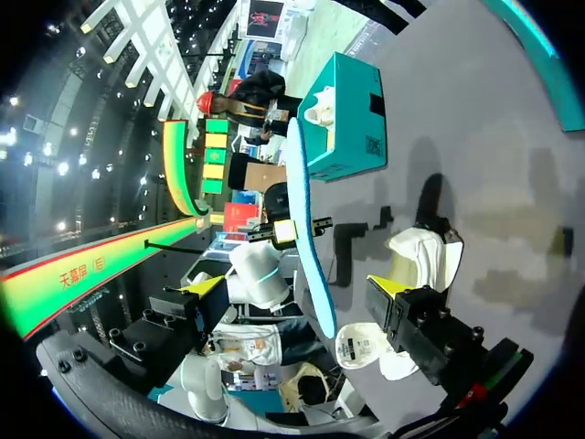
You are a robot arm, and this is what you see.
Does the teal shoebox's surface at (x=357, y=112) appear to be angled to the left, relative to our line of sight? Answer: No
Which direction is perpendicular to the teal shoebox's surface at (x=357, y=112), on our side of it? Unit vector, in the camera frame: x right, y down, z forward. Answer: [0.25, 0.07, -0.97]
